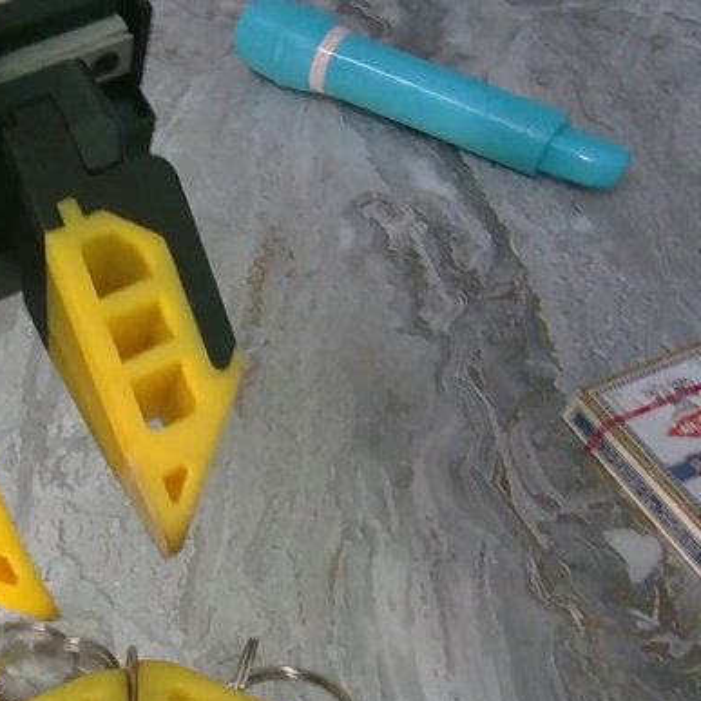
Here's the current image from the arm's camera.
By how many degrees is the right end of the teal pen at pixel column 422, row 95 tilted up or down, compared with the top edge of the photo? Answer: 21° down
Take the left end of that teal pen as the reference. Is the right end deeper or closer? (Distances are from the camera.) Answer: closer
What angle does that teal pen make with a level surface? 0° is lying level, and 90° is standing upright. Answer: 3°
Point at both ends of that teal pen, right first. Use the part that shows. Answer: column 624, row 172 and column 238, row 26
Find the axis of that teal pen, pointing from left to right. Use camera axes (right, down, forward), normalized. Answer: x=0.83, y=0.50, z=-0.23
